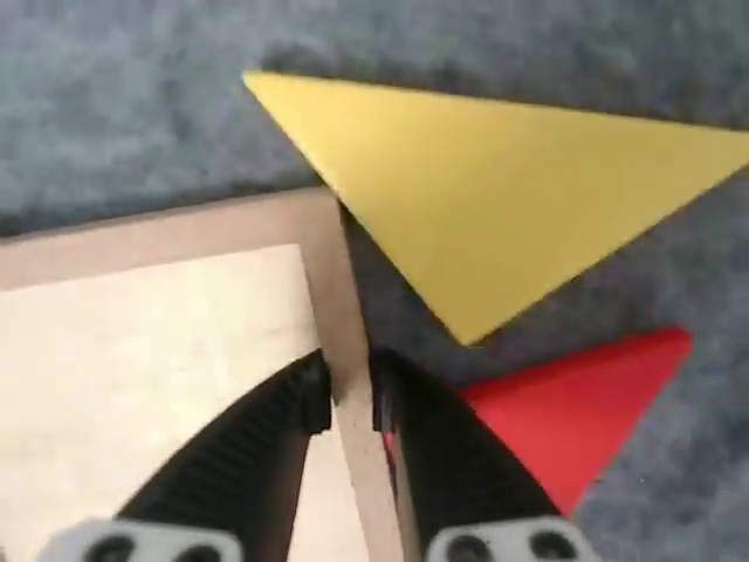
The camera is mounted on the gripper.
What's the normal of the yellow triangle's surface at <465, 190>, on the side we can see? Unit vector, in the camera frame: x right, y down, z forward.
x=-0.13, y=0.27, z=-0.95
